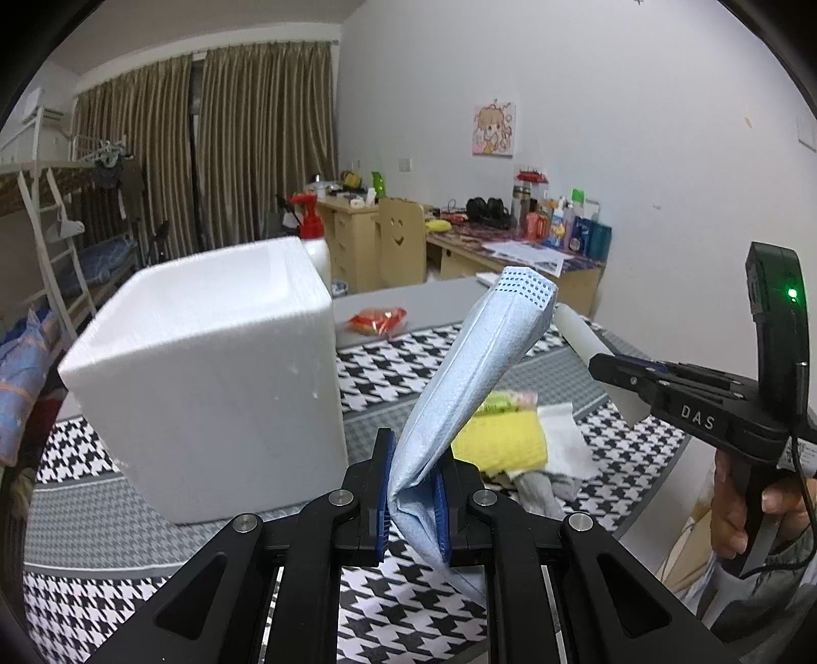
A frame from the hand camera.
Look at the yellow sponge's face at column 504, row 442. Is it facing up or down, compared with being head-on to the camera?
Up
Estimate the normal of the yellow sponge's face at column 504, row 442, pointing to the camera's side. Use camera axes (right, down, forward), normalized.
[-0.17, -0.90, -0.40]
